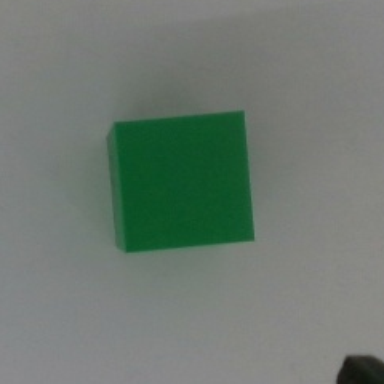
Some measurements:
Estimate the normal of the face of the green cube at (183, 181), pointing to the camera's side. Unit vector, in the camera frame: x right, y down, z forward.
x=0.18, y=-0.01, z=-0.98
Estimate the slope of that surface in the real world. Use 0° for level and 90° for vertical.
1 degree
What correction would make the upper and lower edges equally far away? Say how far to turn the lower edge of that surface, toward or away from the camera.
turn it 2 degrees away from the camera
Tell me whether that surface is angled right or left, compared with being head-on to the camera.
right
